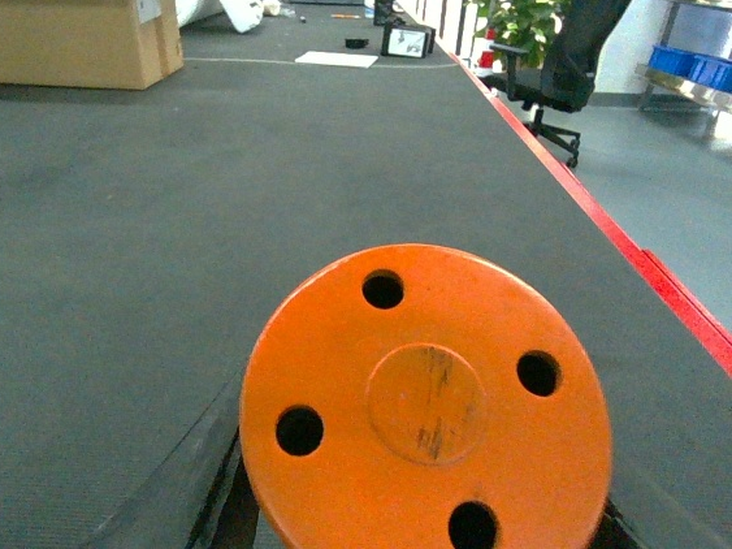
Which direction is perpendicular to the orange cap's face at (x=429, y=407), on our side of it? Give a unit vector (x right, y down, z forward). [0.04, -0.18, -0.98]
